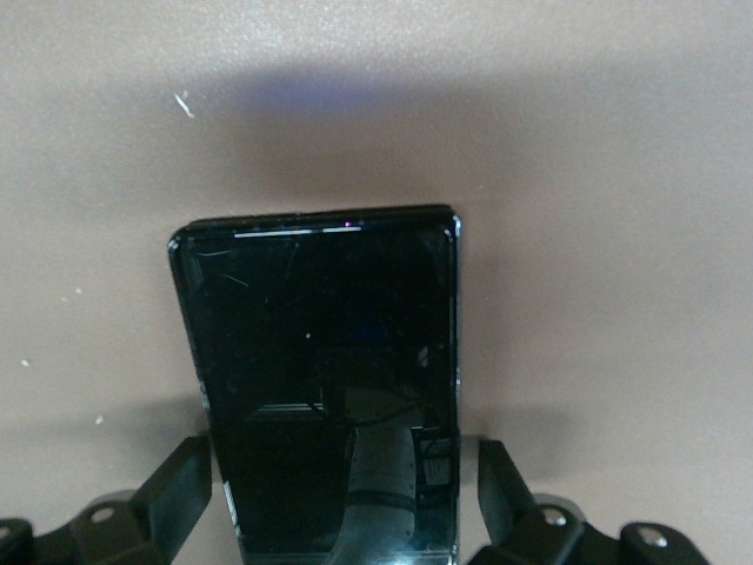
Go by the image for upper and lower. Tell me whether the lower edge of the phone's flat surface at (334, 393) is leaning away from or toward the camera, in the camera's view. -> Away from the camera
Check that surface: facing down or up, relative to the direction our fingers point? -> Down
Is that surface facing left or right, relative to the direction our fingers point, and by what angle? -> Left by 1 deg
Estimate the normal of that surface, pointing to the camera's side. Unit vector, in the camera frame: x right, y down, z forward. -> x=0.00, y=0.35, z=-0.94
